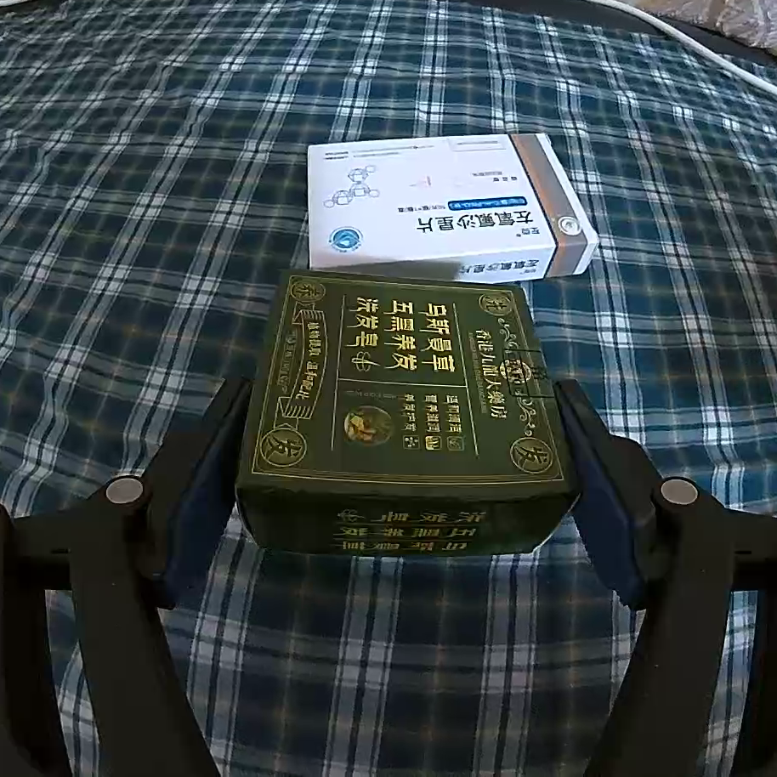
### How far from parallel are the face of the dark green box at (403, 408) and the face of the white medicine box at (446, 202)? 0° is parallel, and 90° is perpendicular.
15 deg

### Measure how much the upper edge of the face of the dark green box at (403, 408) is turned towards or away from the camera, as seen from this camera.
away by 36 deg

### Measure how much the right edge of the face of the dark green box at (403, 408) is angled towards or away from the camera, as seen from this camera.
away by 6 deg

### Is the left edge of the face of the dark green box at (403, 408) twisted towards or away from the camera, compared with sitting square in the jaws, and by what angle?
towards by 4 deg

